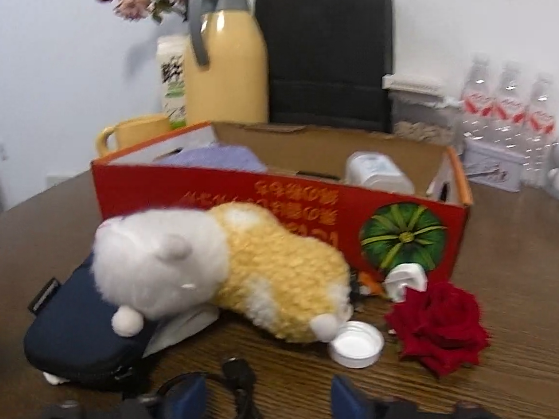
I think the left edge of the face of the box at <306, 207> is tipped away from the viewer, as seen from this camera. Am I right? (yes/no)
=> Yes
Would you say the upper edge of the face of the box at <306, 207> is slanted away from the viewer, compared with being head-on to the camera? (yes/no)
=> No
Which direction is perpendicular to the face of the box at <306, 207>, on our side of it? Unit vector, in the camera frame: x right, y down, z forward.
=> (-0.36, 0.37, -0.86)
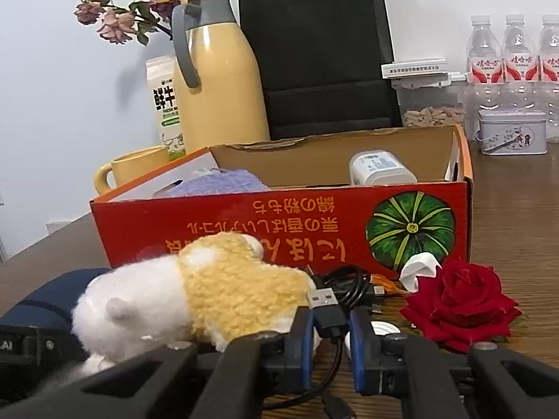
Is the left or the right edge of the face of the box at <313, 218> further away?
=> Left
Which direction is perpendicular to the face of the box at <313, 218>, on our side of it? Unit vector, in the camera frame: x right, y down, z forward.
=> (-0.35, 0.39, -0.85)
